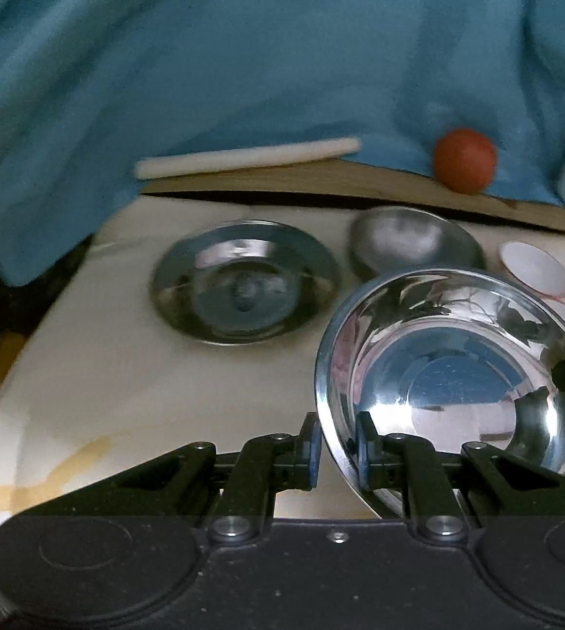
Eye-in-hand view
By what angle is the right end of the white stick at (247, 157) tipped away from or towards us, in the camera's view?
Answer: away by 8°
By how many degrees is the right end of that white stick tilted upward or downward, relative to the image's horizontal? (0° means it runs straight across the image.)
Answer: up by 7°
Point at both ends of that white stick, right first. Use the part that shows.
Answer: (360, 150) and (135, 177)
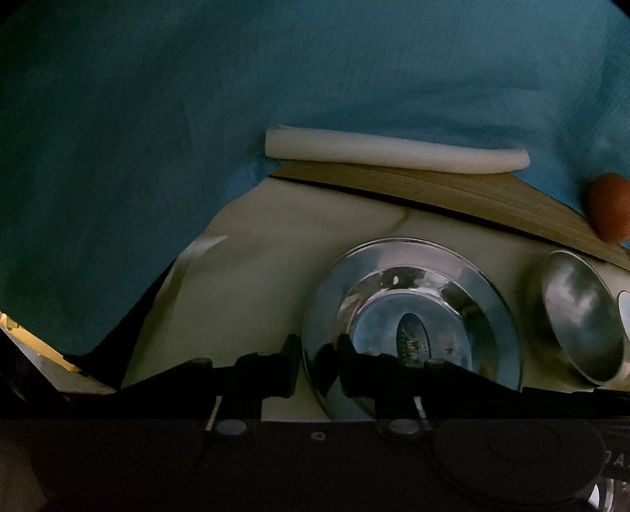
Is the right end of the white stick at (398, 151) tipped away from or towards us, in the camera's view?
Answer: away
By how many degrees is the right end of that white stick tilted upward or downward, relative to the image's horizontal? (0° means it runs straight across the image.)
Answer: down by 6°
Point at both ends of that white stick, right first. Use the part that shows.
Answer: (528, 174) and (265, 147)
